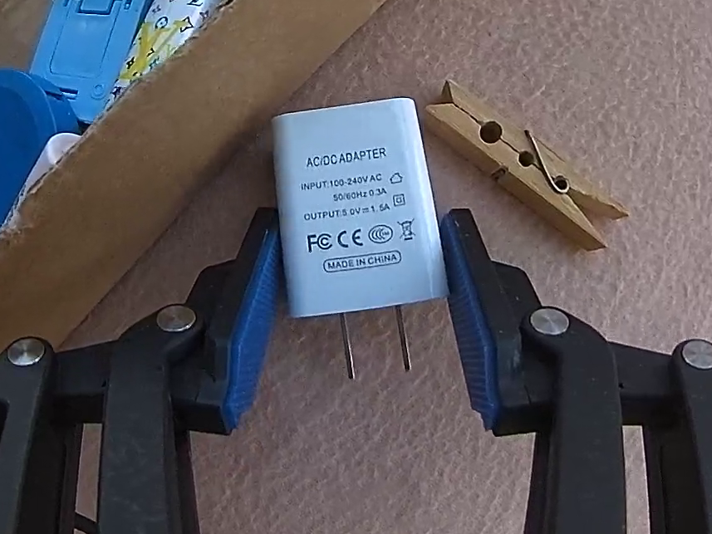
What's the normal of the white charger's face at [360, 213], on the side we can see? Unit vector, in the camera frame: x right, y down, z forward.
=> [-0.03, -0.01, -1.00]
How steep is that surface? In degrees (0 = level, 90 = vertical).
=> 1 degree
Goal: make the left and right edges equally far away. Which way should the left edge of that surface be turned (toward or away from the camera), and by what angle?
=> Turn it toward the camera by 1 degree
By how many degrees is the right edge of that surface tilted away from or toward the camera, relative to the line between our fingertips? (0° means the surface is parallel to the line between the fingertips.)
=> Toward by 2 degrees
